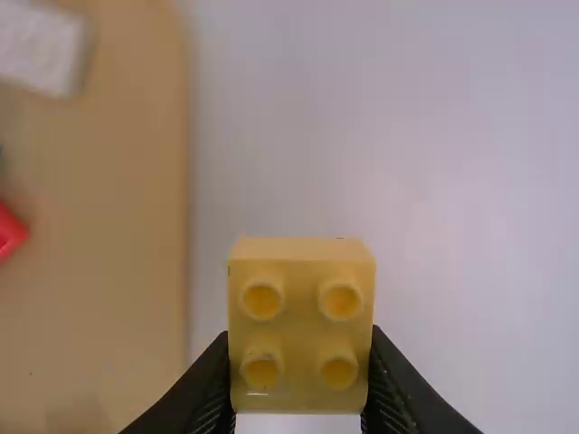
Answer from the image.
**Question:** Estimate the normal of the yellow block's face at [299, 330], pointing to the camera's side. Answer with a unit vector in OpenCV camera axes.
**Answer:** (0.00, 0.04, -1.00)

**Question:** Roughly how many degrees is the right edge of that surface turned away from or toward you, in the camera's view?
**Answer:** 2° away from me

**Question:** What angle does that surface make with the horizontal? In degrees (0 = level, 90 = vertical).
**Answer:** 7°

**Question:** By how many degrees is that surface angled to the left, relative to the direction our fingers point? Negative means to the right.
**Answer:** -2

